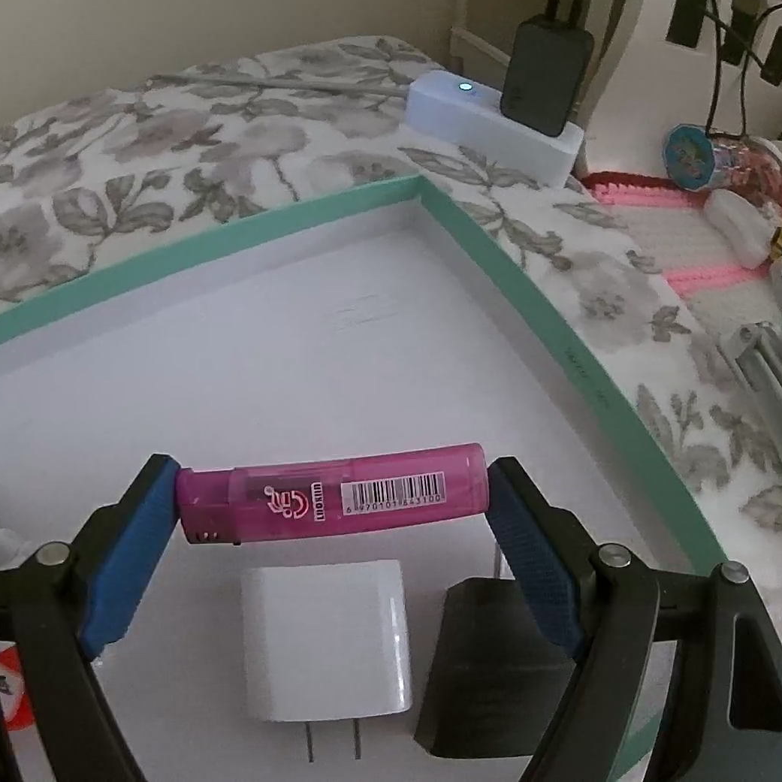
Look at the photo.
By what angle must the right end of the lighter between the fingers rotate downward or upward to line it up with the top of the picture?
turn it down by 6 degrees
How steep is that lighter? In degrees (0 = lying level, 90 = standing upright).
4 degrees
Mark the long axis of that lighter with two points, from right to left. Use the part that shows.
x=489, y=478 and x=176, y=510
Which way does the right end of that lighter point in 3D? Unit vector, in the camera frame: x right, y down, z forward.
[0.99, -0.12, 0.12]
